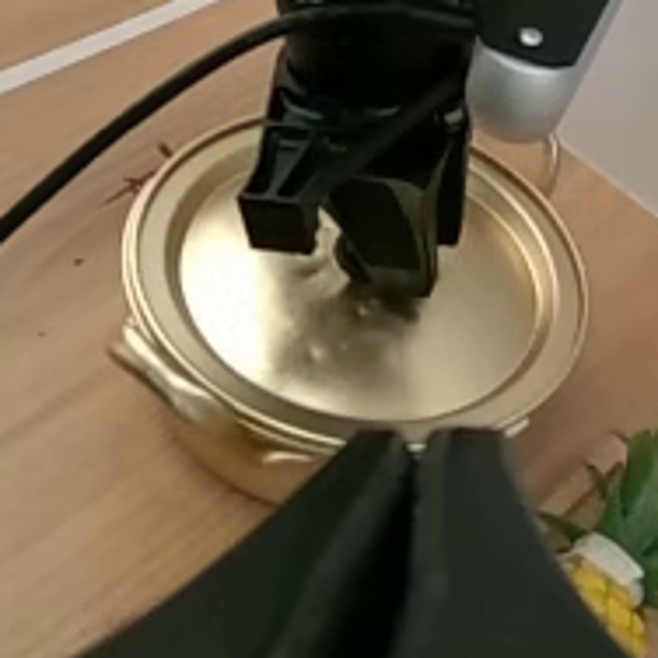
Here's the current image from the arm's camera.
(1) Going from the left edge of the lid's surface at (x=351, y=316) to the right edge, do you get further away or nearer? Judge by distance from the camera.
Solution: Further away
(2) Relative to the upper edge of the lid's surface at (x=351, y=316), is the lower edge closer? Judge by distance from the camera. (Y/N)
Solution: Y
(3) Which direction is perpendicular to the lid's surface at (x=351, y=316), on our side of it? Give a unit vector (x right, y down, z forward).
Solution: [0.19, -0.63, -0.76]
